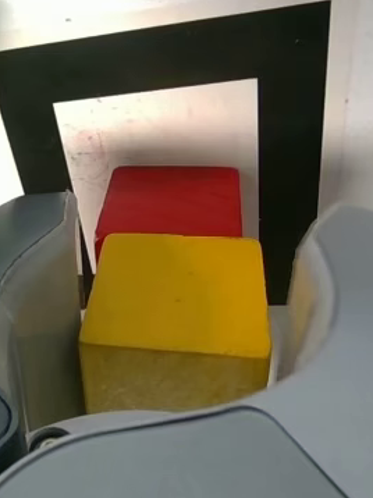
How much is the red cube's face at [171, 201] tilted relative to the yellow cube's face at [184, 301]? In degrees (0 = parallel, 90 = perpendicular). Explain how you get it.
Normal (right, down, forward): x=0.01, y=-0.78, z=-0.62
Other normal: x=0.01, y=-0.75, z=-0.66
Result: 3 deg.
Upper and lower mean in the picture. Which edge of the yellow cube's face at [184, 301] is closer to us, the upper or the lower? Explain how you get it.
Normal (right, down, forward): x=0.01, y=-0.75, z=-0.66
Result: Lower.
